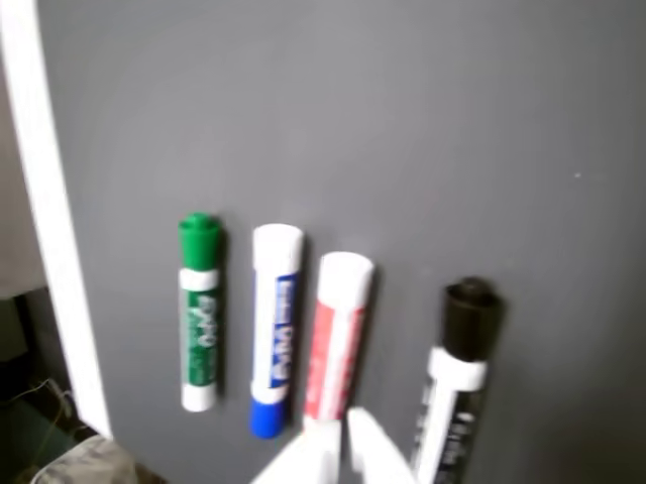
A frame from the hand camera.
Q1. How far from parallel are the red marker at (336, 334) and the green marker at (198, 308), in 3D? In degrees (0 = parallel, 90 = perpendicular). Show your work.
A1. Ends: lower (321, 427); upper (349, 252)
Axis, upper to lower (right, down, forward): [-0.12, 0.93, 0.36]
Other ends: upper (197, 213); lower (199, 411)
Other axis, lower to upper: [0.11, -0.94, -0.33]
Result: 2°.

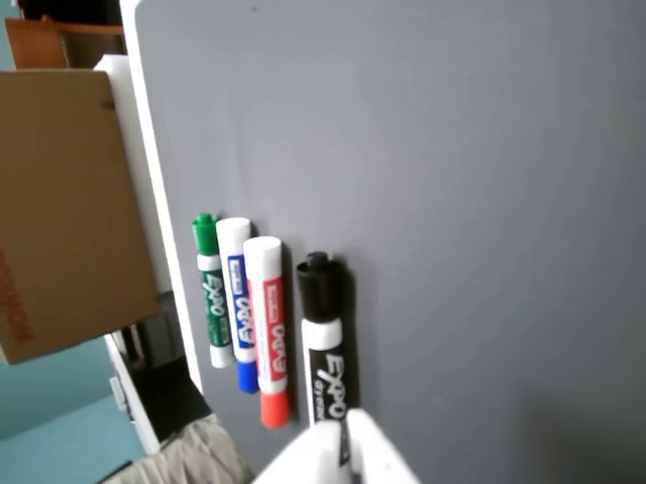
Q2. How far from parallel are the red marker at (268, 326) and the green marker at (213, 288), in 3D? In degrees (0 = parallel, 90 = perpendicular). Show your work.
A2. Ends: upper (259, 236); lower (278, 427)
Axis, lower to upper (right, down, forward): [-0.03, -0.94, -0.34]
Other ends: upper (203, 212); lower (223, 367)
Other axis, lower to upper: [-0.02, -0.95, -0.31]
Result: 2°.

